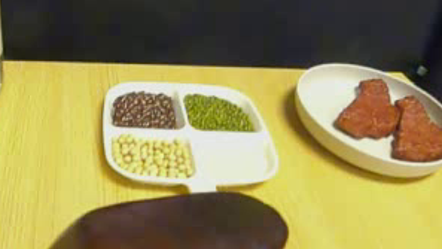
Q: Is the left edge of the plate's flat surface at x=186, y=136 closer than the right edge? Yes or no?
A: yes
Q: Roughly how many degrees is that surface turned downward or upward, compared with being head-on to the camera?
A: 52° up
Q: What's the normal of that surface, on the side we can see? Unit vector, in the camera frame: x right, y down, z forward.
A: [0.20, -0.79, -0.58]
